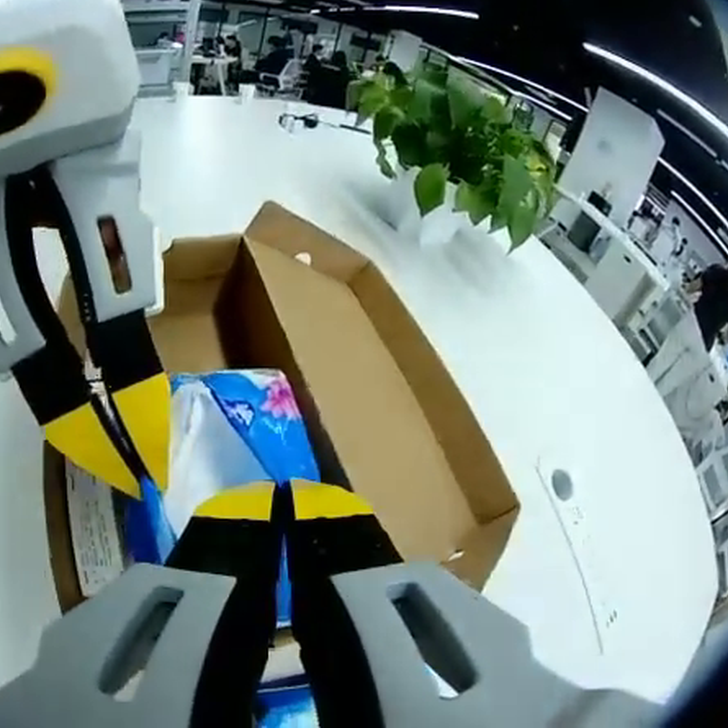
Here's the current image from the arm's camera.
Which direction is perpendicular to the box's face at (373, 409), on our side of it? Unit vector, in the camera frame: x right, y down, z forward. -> [0.71, -0.59, -0.37]
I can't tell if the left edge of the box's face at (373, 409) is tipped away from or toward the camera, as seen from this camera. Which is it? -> toward the camera
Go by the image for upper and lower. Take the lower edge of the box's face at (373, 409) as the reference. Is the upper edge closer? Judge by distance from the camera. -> no
